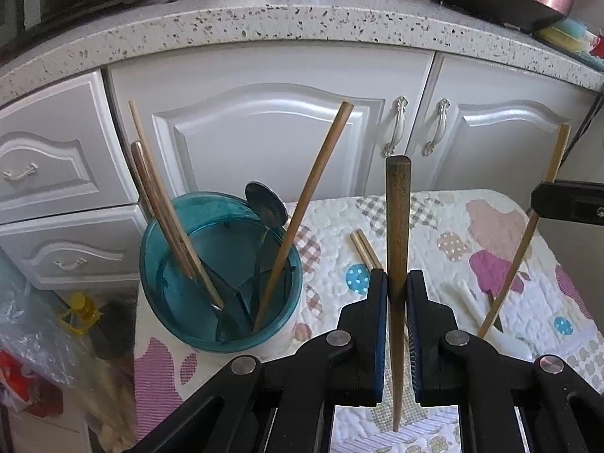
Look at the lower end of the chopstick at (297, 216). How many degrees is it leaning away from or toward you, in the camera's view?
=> 17° away from me
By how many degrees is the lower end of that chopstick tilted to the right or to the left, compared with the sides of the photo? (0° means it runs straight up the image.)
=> 22° to the left
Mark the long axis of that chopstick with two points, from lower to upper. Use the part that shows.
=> (255, 332) and (349, 102)
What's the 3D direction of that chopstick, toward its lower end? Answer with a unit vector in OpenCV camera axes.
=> x=-0.38, y=0.88, z=0.28
